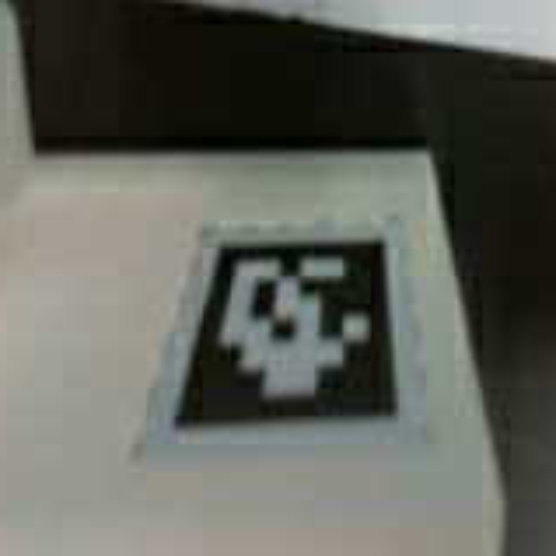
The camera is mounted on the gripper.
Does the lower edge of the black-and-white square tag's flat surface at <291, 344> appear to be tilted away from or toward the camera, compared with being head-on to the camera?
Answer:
Toward the camera.
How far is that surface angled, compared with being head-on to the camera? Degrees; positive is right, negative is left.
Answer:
-6
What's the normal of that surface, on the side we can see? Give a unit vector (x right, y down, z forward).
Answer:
[-0.07, -0.87, -0.48]
